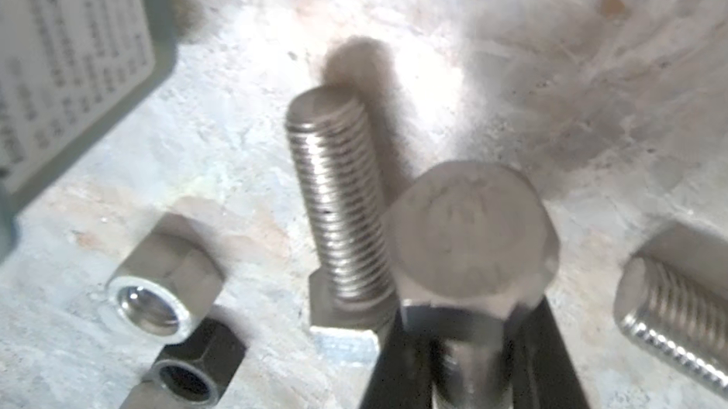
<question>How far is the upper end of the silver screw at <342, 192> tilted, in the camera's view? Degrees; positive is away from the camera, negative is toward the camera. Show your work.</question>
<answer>Ends: upper <321, 86>; lower <366, 307>
Axis, lower to upper (right, down, forward): x=-0.21, y=-0.83, z=-0.53
Result: -31</answer>
